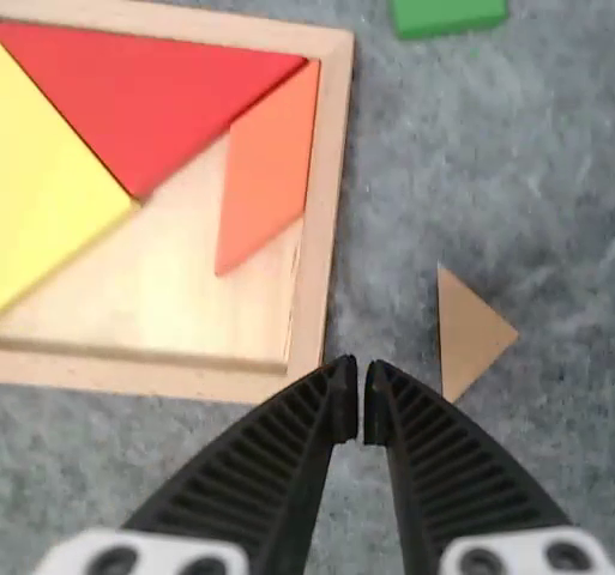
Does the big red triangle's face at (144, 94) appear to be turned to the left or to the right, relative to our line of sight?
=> Left
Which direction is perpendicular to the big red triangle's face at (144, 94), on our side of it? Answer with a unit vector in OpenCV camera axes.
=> x=-0.12, y=-0.03, z=-0.99
